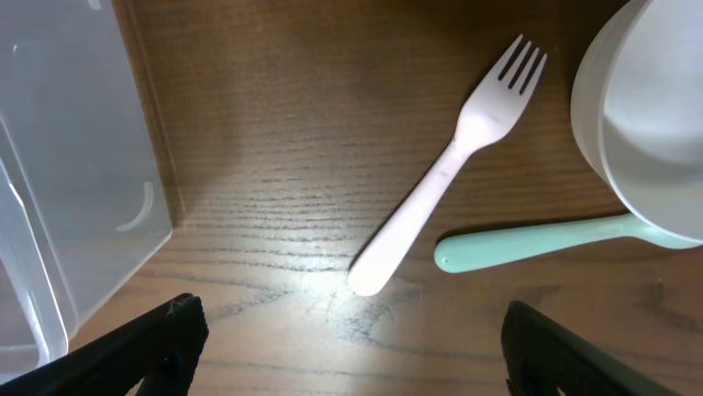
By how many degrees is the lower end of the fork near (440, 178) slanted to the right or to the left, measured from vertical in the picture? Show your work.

Ends: lower (356, 293); upper (538, 45)
Result: 36 deg to the left

